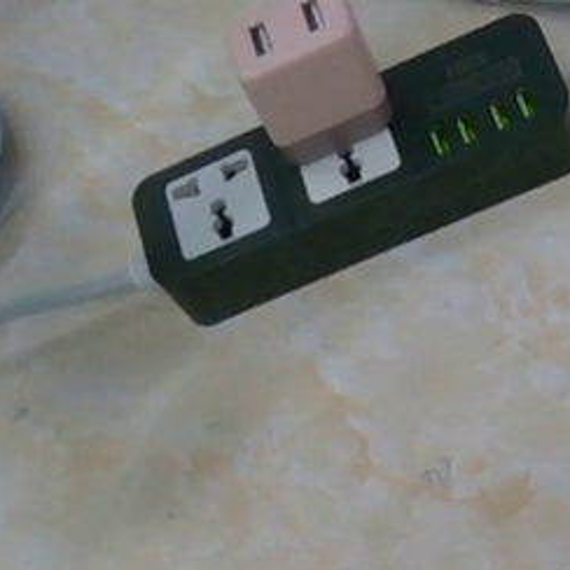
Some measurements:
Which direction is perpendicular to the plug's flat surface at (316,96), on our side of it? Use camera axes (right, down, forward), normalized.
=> x=0.21, y=0.78, z=-0.58
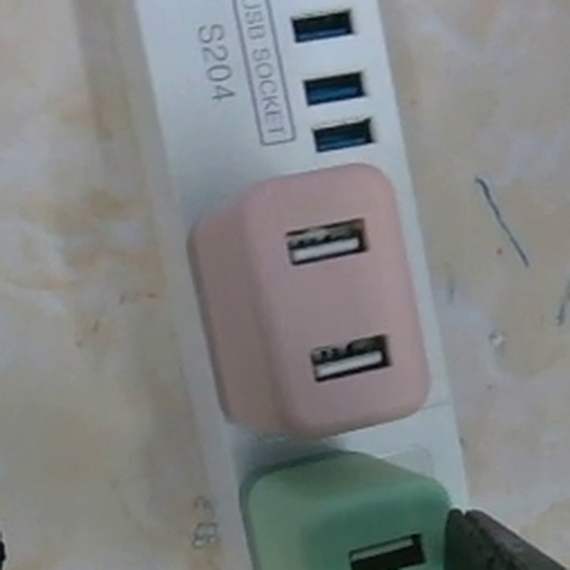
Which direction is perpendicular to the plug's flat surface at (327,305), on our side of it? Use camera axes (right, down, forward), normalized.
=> x=0.19, y=-0.06, z=-0.98
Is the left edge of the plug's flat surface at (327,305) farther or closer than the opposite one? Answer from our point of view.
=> Closer
